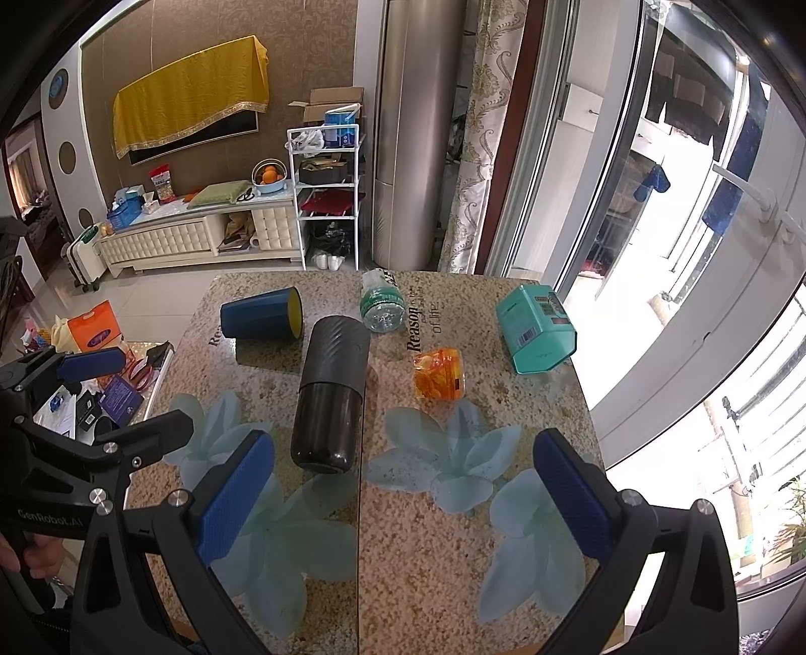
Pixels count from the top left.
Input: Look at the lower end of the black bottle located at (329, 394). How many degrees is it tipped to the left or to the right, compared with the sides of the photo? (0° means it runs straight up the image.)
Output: Left by 6 degrees
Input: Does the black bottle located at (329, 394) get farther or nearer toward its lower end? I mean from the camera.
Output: Nearer
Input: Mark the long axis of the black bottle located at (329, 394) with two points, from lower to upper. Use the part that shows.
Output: (323, 473) and (339, 315)
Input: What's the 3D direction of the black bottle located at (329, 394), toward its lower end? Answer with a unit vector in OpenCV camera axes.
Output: x=0.00, y=0.82, z=-0.57
